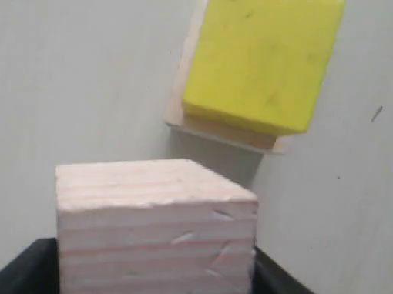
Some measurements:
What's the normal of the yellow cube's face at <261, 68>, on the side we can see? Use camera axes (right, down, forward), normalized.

x=0.01, y=0.00, z=-1.00

